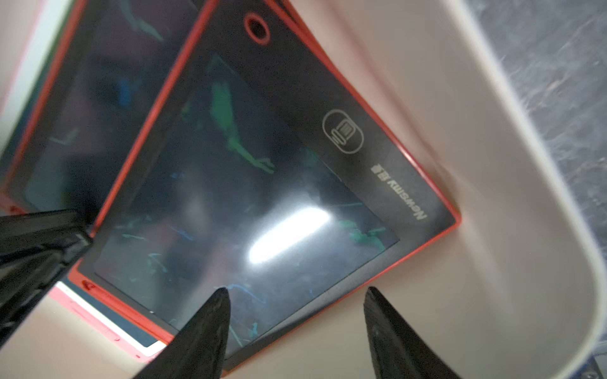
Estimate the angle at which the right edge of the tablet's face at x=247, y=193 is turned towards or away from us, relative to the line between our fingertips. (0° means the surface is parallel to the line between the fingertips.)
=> Towards by 7°
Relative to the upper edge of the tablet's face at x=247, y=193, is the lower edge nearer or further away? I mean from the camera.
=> Further away
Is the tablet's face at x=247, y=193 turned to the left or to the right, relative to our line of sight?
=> Left
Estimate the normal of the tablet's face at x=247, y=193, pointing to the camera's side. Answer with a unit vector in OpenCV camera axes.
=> (-0.10, 0.40, -0.91)
